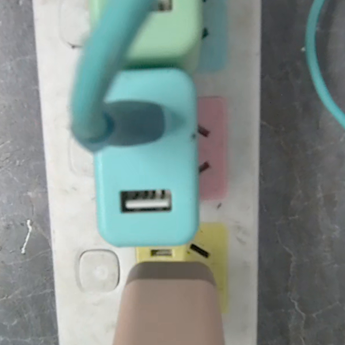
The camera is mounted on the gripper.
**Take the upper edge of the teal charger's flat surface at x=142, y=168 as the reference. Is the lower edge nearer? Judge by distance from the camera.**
No

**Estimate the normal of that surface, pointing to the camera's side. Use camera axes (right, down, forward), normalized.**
x=-0.04, y=0.16, z=-0.99

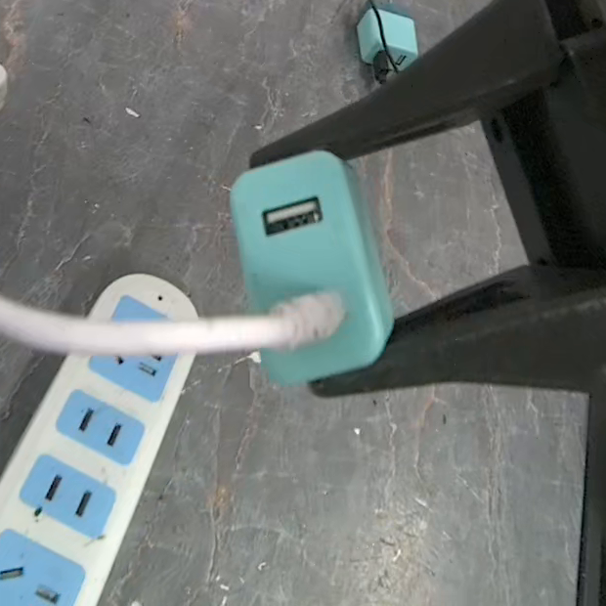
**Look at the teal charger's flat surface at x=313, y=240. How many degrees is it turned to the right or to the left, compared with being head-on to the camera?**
Left by 7 deg

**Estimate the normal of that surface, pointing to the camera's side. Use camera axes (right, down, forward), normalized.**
x=-0.13, y=0.11, z=-0.98

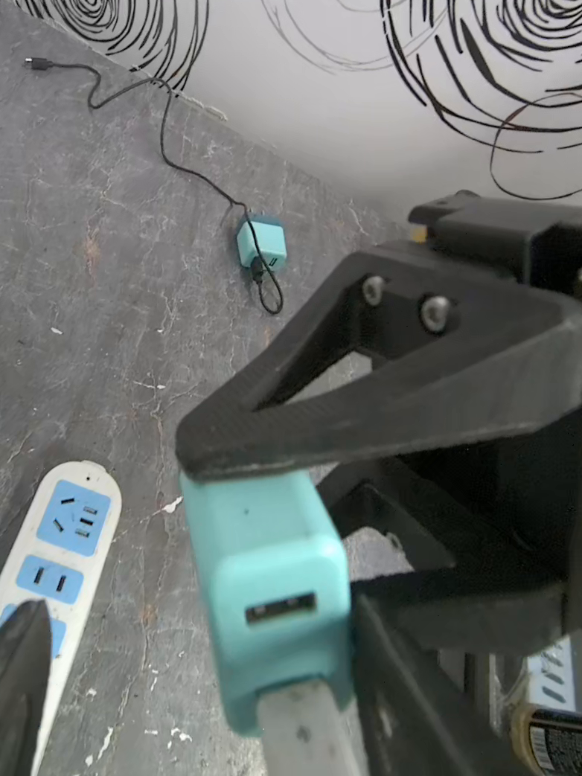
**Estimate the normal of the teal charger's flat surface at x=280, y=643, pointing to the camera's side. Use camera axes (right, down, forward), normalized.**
x=0.29, y=0.39, z=-0.87

